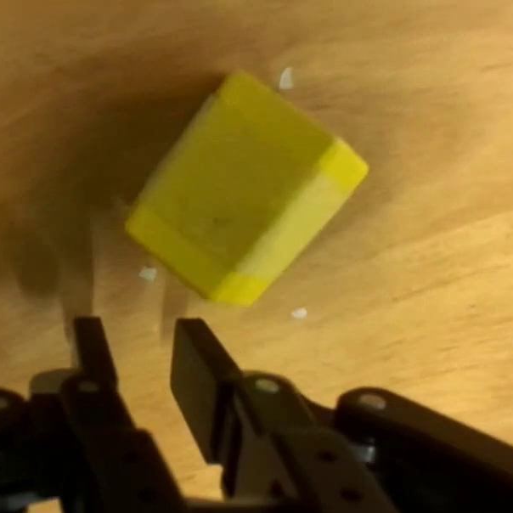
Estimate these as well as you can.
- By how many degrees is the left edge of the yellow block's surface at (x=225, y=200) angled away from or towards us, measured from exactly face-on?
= 7 deg away
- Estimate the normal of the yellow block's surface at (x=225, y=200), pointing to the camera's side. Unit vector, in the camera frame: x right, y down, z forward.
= (-0.07, 0.04, -1.00)
